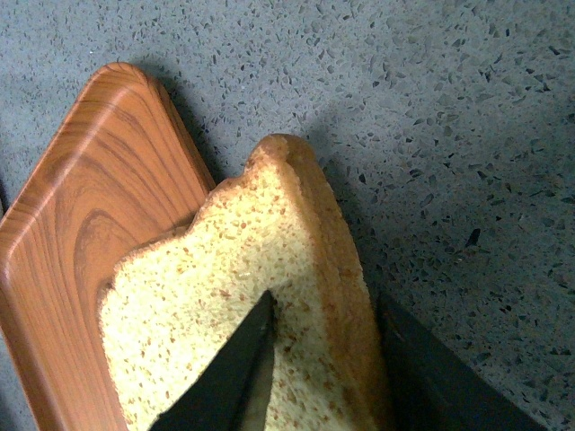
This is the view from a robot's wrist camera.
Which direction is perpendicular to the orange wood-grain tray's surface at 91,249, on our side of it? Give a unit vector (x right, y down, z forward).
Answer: [-0.51, 0.12, -0.85]
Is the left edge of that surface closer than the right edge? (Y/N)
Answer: N
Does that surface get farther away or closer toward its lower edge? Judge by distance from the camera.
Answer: farther away
